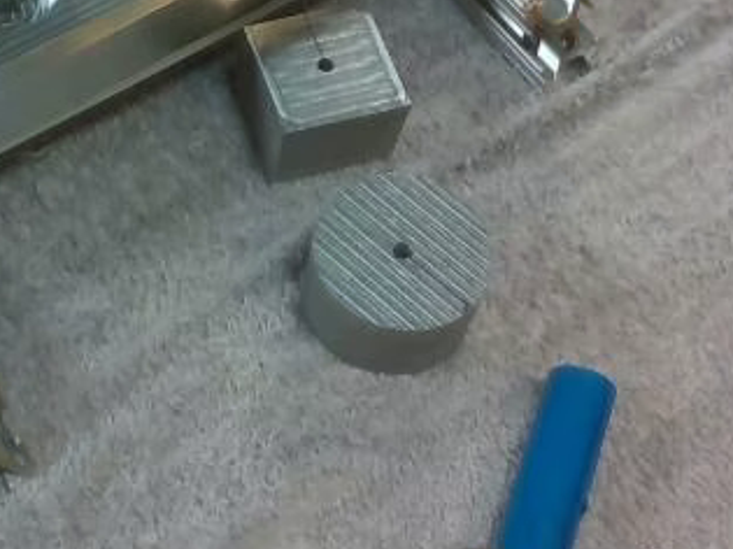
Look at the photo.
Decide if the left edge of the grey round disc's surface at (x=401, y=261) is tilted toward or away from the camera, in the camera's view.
toward the camera
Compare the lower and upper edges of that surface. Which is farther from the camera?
the upper edge
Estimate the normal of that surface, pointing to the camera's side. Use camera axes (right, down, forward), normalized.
[0.16, -0.46, -0.88]
